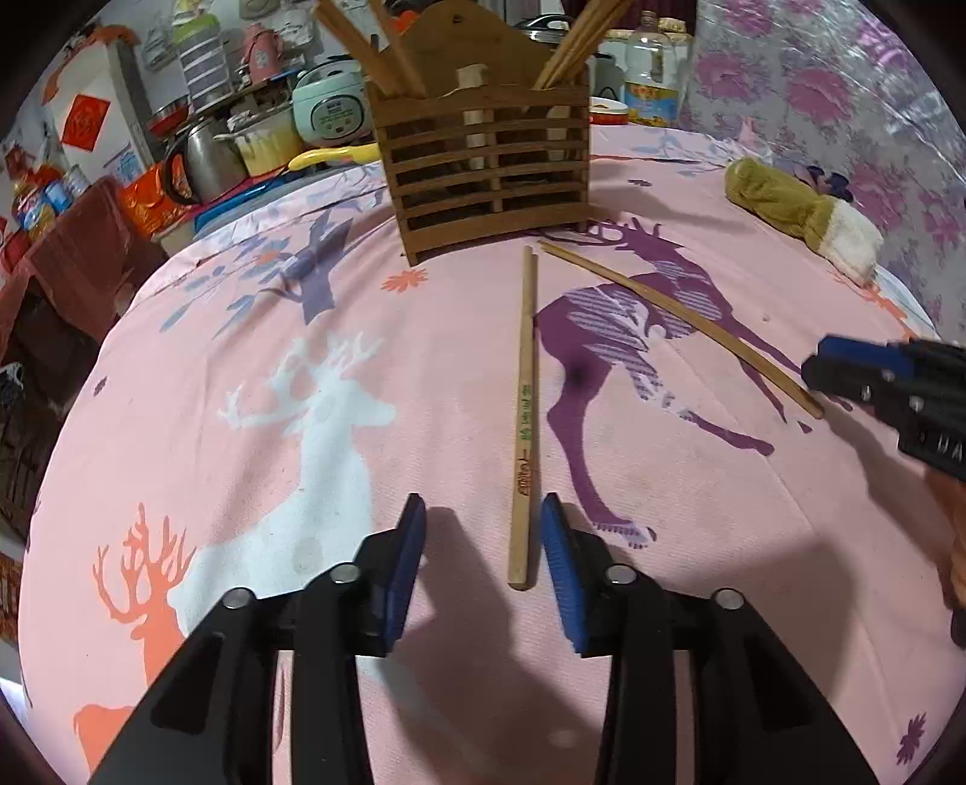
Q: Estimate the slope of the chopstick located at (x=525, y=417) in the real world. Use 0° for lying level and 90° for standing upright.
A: 1 degree
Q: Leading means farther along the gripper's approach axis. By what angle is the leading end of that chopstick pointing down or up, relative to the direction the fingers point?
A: up by 38 degrees
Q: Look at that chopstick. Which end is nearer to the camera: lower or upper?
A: lower
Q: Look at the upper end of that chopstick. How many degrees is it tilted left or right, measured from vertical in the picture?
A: right by 2 degrees
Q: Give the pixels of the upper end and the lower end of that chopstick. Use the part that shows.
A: (x=528, y=245) and (x=516, y=590)
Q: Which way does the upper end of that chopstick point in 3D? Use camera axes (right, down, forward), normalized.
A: x=0.10, y=-0.77, z=0.63
